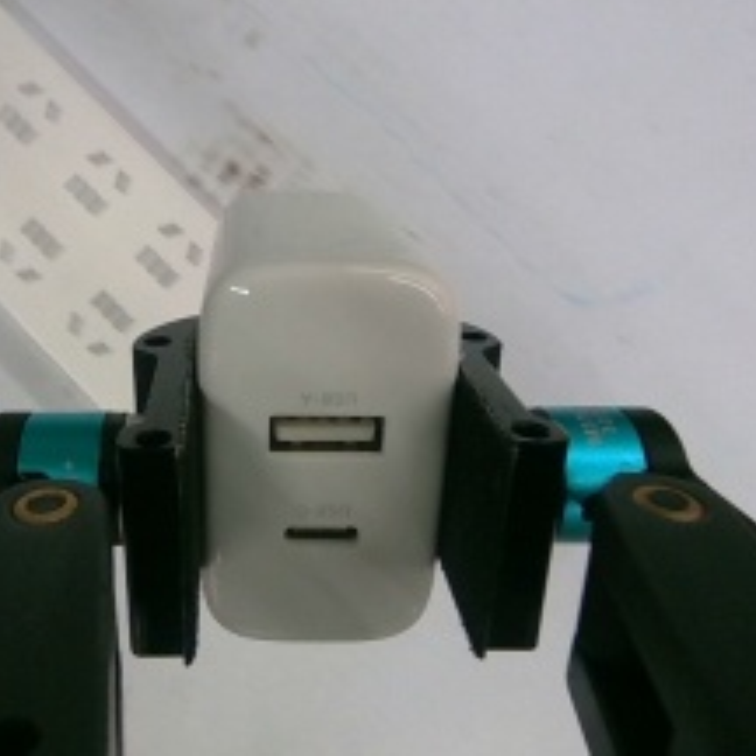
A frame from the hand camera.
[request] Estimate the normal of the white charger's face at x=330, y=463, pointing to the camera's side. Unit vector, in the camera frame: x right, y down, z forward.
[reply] (0.17, 0.34, -0.93)
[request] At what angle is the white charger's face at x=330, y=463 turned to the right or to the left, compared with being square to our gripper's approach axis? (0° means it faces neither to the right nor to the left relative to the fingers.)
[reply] left by 1°
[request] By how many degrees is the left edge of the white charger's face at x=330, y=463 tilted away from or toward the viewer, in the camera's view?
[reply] toward by 7°
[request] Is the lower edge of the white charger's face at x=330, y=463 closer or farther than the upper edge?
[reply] farther
